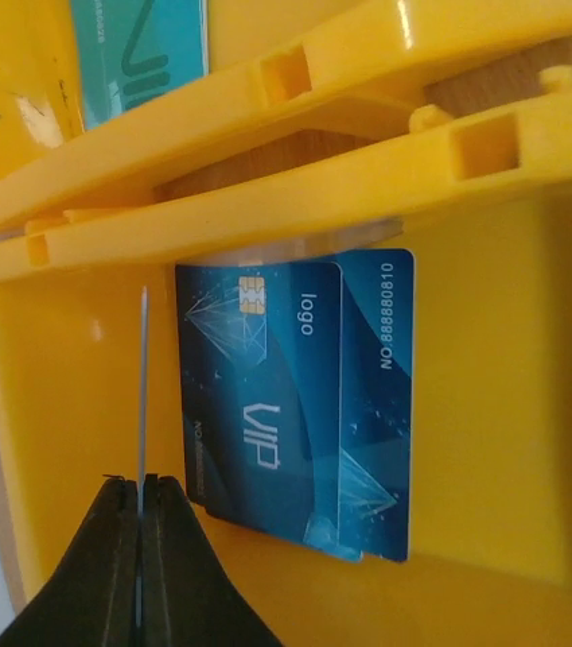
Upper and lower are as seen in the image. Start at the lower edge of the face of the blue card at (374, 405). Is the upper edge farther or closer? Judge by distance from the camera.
Closer.
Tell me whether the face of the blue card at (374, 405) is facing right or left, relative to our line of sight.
Left.
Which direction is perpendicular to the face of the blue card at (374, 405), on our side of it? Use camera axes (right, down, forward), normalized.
[-0.37, 0.20, -0.91]
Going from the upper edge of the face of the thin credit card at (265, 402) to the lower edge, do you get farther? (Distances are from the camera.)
Yes.
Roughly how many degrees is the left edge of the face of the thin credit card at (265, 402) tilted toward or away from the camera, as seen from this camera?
30 degrees away from the camera.
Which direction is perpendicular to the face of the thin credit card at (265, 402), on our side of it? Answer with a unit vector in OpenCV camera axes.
[-0.43, 0.19, -0.88]
